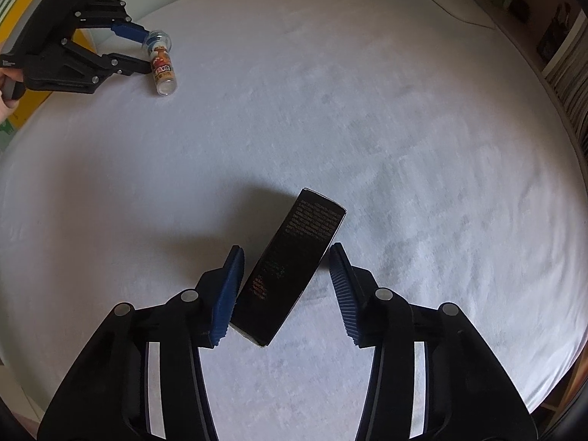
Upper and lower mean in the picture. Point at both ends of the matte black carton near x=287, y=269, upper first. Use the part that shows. x=326, y=197 and x=245, y=338
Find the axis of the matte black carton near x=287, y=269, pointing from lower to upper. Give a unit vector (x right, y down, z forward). [0.48, -0.87, 0.14]
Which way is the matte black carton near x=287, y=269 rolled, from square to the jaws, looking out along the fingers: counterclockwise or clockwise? Clockwise.
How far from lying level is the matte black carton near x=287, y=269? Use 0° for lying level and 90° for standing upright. 1°.
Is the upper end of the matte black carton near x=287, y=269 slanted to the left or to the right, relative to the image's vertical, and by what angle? 30° to the right.
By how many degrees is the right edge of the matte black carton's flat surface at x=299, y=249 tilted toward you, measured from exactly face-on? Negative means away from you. 4
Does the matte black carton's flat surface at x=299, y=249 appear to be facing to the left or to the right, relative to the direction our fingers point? To the left.
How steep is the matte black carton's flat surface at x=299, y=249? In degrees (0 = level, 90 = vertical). 1°.
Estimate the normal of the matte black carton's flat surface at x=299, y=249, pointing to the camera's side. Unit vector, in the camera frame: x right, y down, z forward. [-0.09, -0.15, -0.98]
